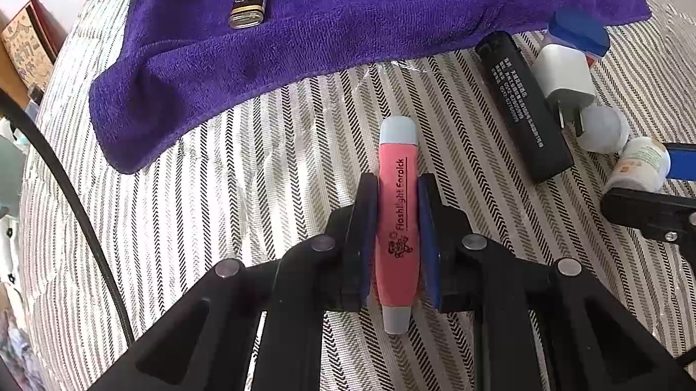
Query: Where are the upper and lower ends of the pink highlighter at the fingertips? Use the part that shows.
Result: (396, 116) and (398, 334)
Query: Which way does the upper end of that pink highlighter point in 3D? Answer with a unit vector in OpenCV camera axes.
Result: (0.04, -0.98, 0.18)
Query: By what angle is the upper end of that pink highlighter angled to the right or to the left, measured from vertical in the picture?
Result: 0 degrees
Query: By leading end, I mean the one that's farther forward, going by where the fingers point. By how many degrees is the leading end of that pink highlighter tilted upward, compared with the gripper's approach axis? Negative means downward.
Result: 47
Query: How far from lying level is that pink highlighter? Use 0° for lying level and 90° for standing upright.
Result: 5 degrees
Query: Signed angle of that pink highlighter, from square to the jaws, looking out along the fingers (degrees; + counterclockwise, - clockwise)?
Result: 0
